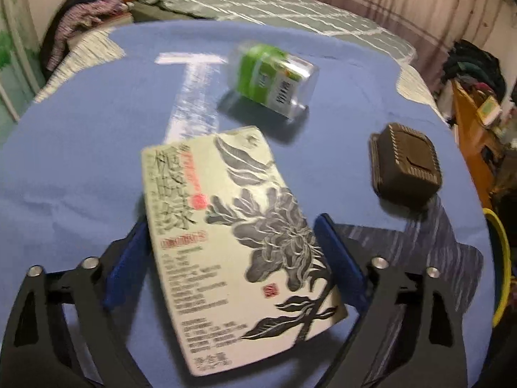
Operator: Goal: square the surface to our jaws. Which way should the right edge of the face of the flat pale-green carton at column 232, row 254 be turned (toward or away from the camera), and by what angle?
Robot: turn it toward the camera by 1 degree
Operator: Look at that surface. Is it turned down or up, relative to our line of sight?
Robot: up
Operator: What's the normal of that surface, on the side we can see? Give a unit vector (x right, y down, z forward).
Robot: [0.14, -0.44, -0.89]
